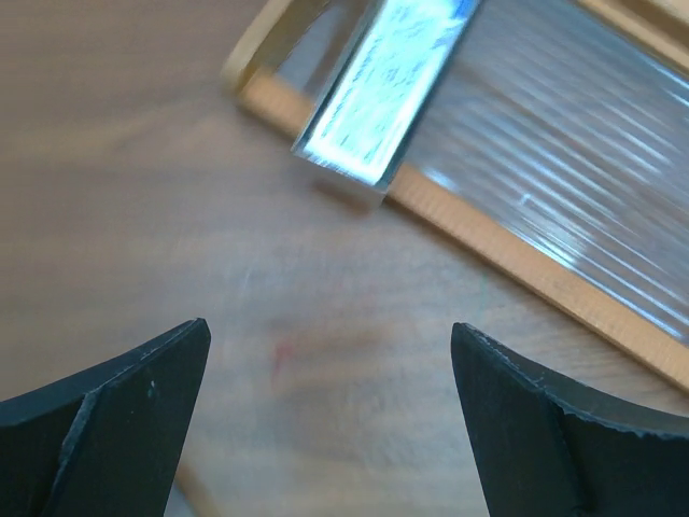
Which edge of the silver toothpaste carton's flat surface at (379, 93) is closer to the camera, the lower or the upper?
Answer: Lower
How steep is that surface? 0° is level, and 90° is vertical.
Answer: 1°
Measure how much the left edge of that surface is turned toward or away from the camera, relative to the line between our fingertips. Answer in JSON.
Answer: {"direction": "toward", "degrees": 3}
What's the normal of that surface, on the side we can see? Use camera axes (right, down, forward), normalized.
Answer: (0.05, -0.09, -0.99)
